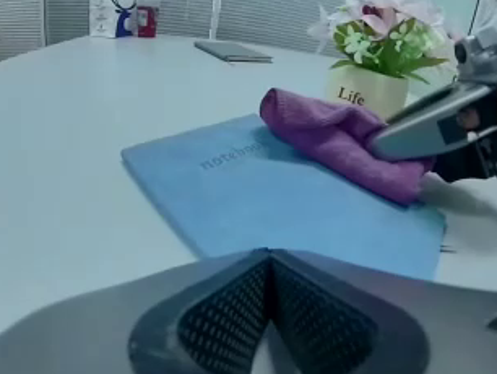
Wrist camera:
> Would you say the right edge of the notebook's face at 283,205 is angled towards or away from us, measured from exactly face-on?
Away
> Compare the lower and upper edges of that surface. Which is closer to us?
Lower
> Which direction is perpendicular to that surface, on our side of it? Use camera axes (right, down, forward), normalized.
[0.13, -0.75, -0.64]
